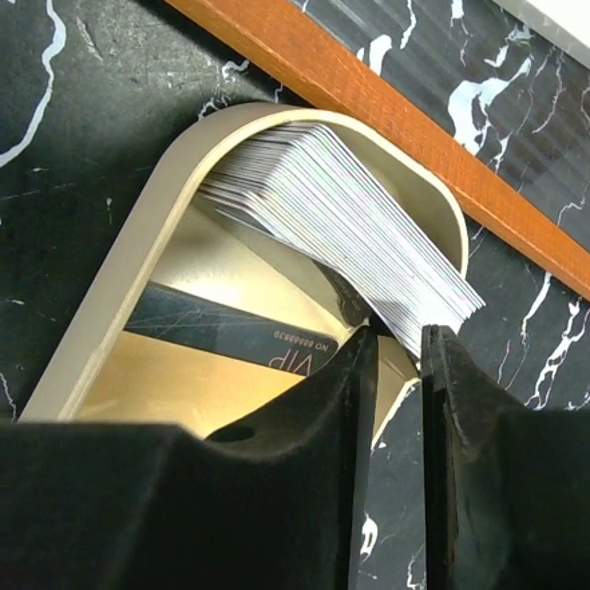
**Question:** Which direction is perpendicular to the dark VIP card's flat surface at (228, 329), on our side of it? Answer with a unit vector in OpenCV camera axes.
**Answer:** (0.40, 0.33, -0.85)

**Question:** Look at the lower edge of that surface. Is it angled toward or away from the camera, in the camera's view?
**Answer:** Away

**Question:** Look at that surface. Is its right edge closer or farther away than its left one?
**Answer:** Farther away

